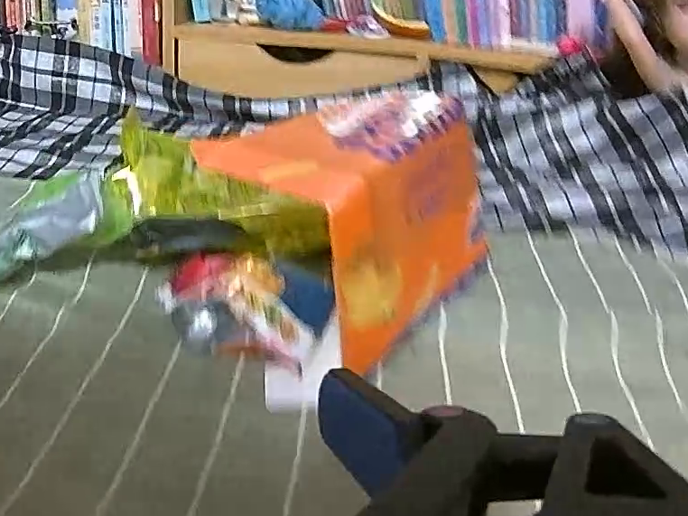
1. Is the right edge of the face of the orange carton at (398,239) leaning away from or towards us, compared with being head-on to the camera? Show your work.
Normal (right, down, forward): (0.81, 0.22, -0.54)
Result: Away.
